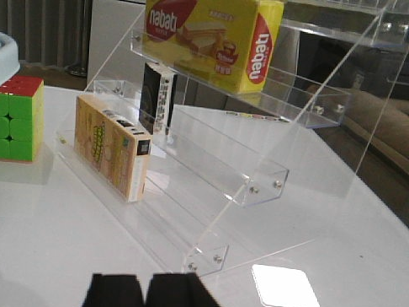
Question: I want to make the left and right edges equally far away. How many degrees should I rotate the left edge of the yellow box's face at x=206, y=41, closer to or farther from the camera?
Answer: Turn it closer to the camera by 48 degrees.

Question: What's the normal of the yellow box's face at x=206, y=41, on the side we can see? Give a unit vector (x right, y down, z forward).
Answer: x=-0.74, y=0.15, z=-0.65

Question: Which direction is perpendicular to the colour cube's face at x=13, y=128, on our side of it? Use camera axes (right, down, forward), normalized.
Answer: x=0.20, y=0.44, z=-0.88

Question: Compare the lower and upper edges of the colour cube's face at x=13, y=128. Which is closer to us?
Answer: The upper edge.

